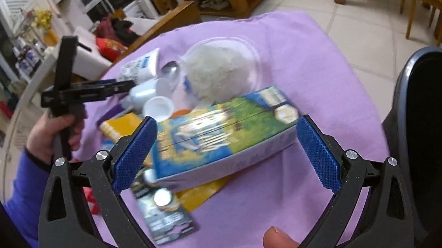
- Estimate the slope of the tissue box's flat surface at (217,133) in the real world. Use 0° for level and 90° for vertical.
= 17 degrees
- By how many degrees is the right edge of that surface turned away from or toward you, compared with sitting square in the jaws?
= Toward me by 8 degrees
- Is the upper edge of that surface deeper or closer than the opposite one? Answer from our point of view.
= Deeper
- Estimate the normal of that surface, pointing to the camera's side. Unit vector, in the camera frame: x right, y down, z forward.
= (-0.14, -0.57, -0.81)
